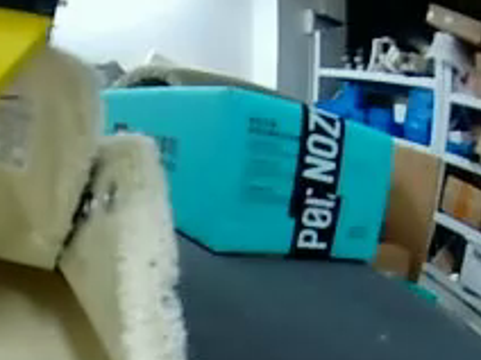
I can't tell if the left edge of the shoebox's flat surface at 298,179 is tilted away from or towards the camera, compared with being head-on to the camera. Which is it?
Towards
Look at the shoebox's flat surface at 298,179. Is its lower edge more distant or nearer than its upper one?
More distant
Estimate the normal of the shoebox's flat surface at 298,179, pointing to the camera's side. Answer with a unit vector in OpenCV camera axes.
(0.56, 0.18, -0.81)
